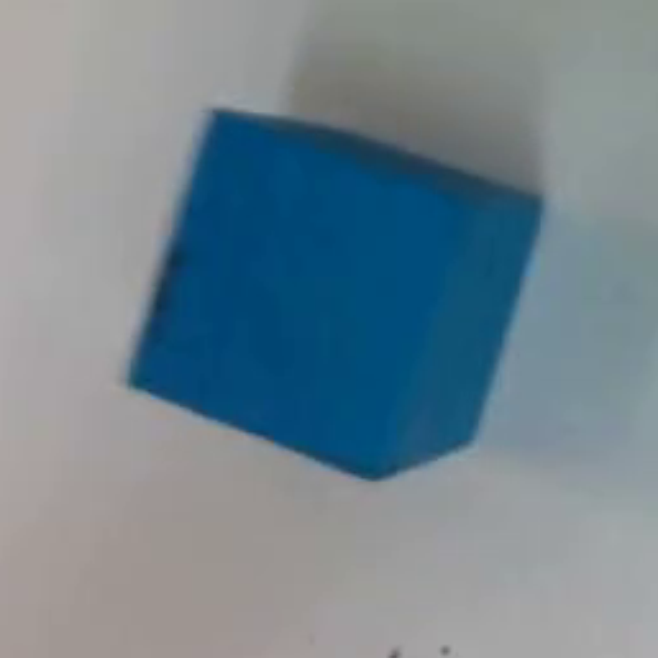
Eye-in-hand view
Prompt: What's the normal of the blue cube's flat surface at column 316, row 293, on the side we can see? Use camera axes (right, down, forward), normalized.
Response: (-0.41, 0.09, -0.91)

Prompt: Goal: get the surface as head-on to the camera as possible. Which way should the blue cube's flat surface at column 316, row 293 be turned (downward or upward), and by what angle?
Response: turn it up by 4 degrees

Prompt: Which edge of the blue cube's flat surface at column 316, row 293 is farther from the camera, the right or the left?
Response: left

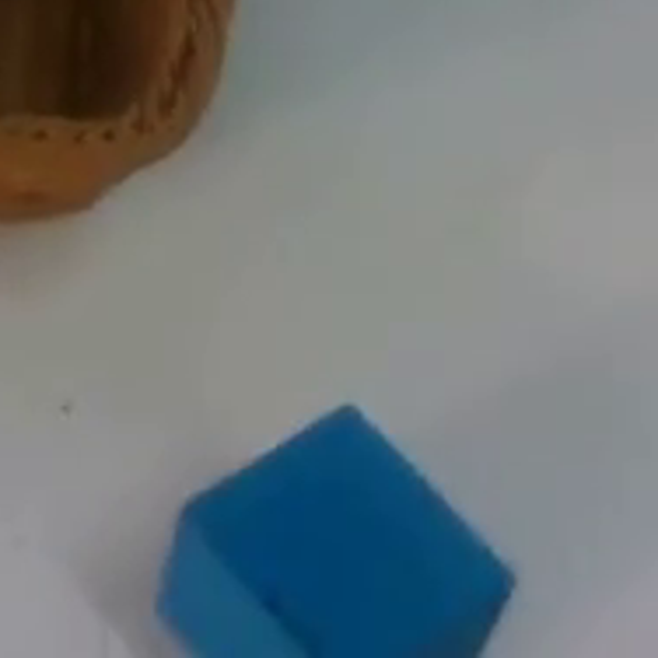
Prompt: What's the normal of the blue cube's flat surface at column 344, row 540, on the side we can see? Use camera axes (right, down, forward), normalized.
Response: (0.18, -0.53, -0.83)

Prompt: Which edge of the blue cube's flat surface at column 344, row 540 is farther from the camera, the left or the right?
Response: right

